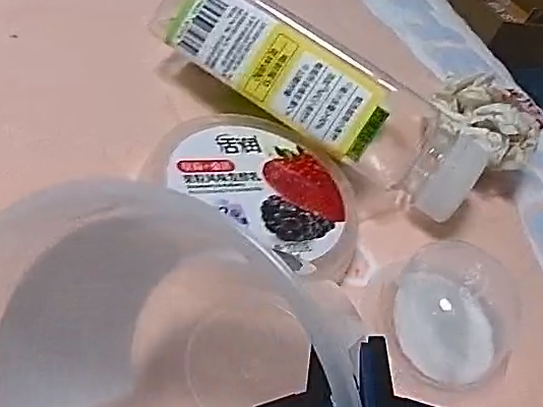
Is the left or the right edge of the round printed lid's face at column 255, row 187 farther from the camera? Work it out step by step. Normal (right, down, forward): [0.32, -0.65, -0.69]
Result: Right.
